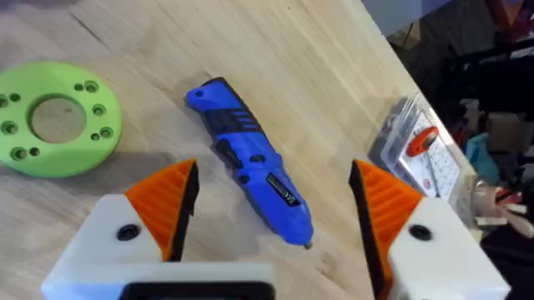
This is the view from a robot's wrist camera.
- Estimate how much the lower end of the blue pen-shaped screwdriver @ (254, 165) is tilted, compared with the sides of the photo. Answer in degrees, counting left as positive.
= -31
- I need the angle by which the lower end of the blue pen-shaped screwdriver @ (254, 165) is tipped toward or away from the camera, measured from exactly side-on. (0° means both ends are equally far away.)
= 17 degrees away from the camera
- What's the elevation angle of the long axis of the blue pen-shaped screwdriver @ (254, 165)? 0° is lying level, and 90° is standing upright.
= 3 degrees
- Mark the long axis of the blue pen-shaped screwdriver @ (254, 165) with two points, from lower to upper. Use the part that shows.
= (305, 251) and (204, 81)
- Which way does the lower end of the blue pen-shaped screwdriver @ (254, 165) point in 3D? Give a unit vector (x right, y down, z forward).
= [0.48, 0.84, 0.24]
